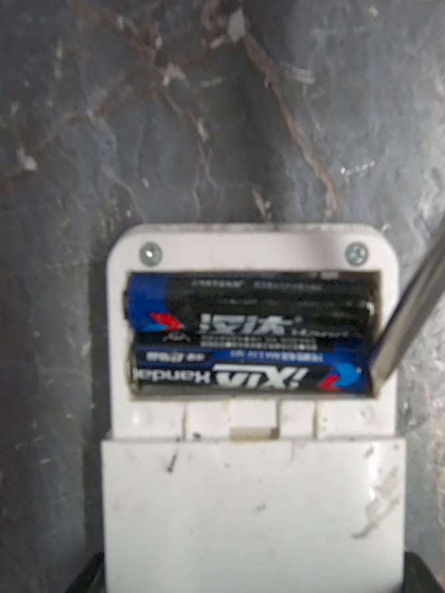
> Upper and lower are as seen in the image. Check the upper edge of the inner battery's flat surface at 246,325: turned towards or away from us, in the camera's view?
towards
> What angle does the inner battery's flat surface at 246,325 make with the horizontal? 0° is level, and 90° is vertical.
3°
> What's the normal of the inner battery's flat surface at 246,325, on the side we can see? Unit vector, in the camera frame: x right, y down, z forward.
[-0.05, 0.08, -1.00]
